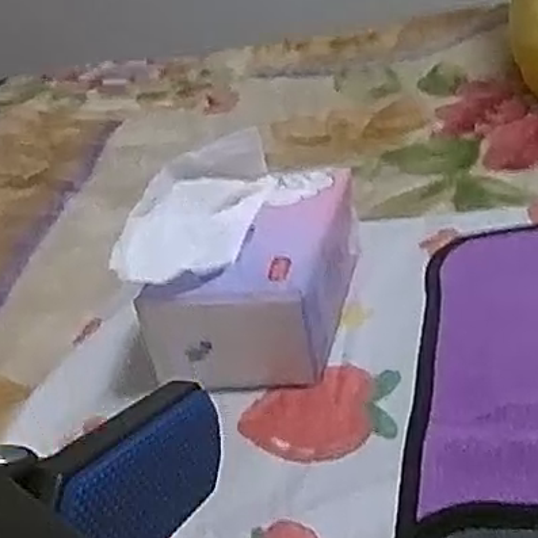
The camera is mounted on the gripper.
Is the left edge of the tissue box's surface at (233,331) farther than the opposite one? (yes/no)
Yes.
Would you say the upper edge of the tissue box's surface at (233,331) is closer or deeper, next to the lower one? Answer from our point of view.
Closer.
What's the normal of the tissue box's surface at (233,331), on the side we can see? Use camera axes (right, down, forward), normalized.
x=-0.24, y=0.45, z=-0.86
